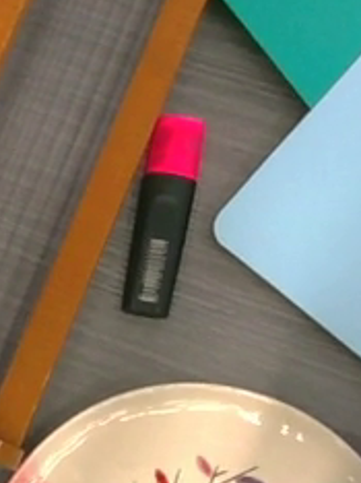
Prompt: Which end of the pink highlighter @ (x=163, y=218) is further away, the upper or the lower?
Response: the upper end

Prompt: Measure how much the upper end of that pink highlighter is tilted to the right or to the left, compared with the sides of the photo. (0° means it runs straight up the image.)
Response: 11 deg to the right

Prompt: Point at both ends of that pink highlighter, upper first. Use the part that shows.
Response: (x=183, y=113) and (x=144, y=317)

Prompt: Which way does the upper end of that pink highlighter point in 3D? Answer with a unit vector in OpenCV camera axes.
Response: (0.16, -0.94, 0.31)

